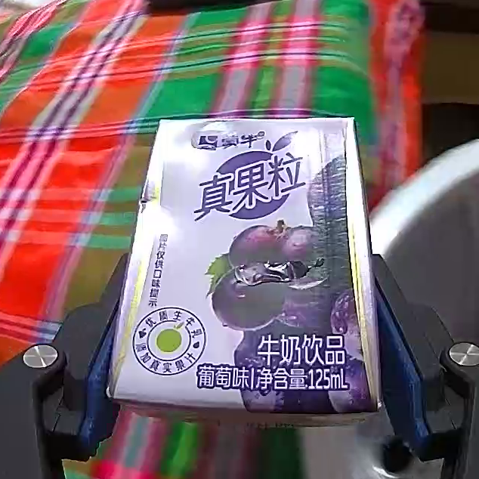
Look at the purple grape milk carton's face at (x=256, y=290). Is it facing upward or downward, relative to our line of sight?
upward
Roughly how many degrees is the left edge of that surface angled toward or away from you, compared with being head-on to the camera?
away from me by 4°
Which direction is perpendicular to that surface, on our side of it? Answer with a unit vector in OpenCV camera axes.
(-0.10, -0.47, -0.88)
